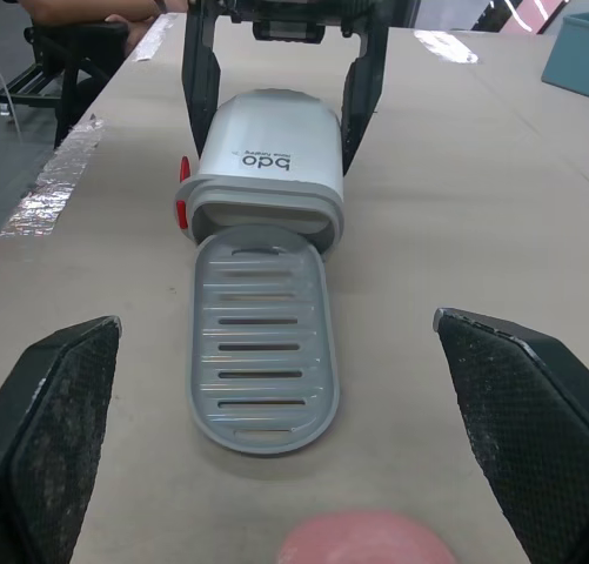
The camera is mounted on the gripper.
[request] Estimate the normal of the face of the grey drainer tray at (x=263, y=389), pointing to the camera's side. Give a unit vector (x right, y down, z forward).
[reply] (0.11, -0.74, -0.66)
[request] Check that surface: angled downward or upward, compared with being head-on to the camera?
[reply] Upward
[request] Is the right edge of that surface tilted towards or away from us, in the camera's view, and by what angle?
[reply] 5° away from us
